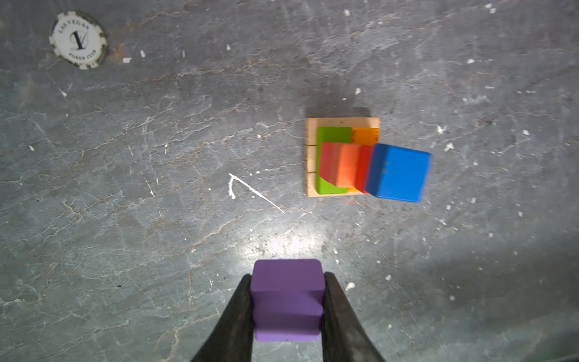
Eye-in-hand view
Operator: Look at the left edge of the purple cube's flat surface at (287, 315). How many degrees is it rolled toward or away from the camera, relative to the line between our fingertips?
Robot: 0°
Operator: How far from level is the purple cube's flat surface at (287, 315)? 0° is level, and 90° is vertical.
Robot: 12°
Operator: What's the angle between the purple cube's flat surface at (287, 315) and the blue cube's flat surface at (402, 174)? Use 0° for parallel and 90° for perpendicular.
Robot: 12°
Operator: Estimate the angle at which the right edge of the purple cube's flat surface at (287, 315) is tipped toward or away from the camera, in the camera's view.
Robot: Away by 1°
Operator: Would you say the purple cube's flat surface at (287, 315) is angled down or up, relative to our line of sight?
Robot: Down
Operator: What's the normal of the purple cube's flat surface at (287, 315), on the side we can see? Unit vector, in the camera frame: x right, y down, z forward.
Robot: x=0.02, y=0.37, z=-0.93
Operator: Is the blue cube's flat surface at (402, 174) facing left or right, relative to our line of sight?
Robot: Right
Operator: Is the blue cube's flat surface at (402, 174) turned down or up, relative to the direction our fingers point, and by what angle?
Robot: Up by 15°
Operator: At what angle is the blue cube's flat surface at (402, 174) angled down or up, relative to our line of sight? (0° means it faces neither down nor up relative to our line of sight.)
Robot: Down by 15°
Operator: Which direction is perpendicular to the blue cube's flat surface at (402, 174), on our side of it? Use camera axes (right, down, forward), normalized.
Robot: x=0.17, y=0.24, z=-0.96
